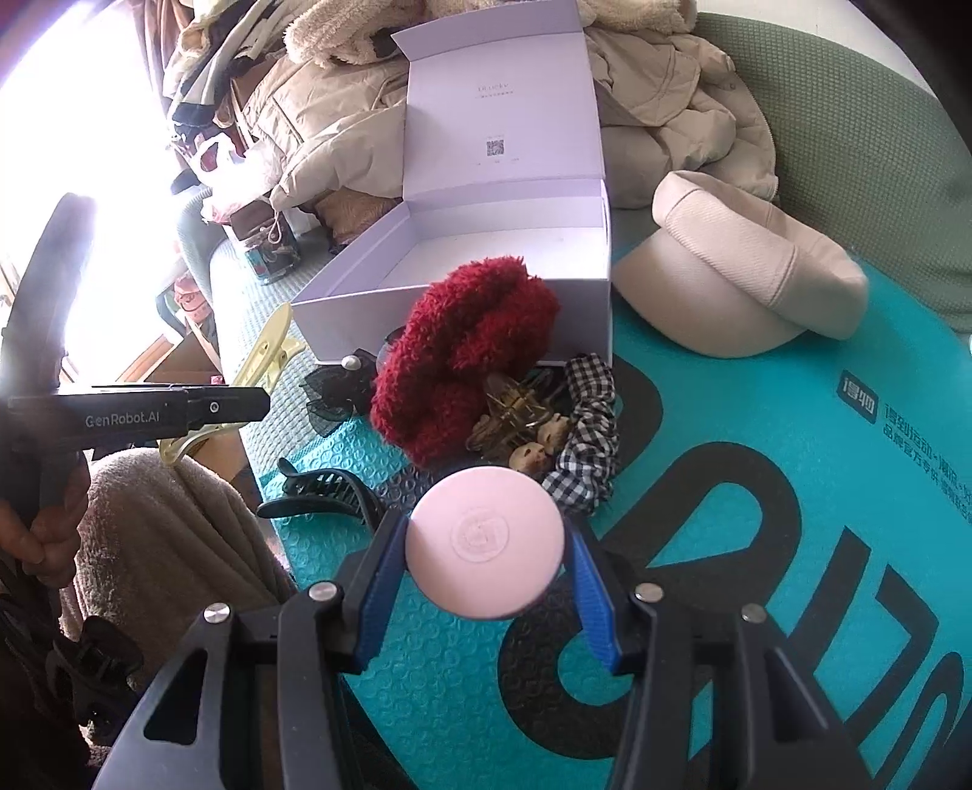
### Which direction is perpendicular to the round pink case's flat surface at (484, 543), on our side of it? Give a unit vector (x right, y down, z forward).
(-0.14, -0.58, -0.81)

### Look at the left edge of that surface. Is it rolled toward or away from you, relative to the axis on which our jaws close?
Away.

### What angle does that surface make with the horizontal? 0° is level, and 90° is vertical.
8 degrees.

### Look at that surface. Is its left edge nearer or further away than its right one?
Further away.

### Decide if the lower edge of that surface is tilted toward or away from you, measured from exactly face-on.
Toward.

